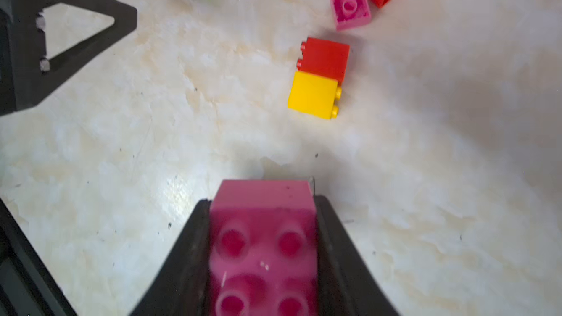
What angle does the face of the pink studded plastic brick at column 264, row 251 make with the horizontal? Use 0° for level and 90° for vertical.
14°

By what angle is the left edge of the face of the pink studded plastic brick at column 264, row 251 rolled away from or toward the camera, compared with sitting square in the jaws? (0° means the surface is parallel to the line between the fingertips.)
1° toward

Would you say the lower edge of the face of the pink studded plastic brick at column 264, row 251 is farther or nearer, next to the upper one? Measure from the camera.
Farther

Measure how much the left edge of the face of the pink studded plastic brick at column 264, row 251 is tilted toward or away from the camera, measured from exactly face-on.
1° toward

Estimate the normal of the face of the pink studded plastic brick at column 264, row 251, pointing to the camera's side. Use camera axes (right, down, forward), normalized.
x=0.08, y=0.16, z=-0.98

